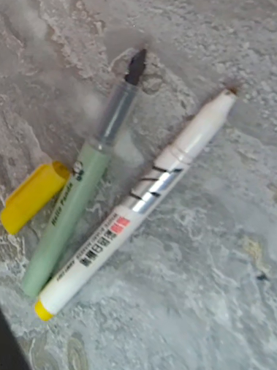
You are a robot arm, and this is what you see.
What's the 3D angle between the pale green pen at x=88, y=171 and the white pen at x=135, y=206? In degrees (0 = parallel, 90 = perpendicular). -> 11 deg
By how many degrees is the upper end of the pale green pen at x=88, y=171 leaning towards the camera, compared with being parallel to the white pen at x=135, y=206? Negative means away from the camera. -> -3
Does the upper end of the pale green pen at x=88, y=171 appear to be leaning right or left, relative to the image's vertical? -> right
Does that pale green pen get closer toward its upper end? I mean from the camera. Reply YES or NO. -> YES
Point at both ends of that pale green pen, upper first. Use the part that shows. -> x=146, y=50 and x=28, y=296
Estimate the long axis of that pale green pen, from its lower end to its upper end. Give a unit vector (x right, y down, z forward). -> (0.45, -0.80, -0.39)
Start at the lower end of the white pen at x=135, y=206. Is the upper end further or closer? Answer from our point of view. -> closer
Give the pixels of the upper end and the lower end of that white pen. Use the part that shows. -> x=235, y=92 and x=38, y=316
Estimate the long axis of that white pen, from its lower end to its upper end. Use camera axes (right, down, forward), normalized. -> (0.60, -0.68, -0.41)
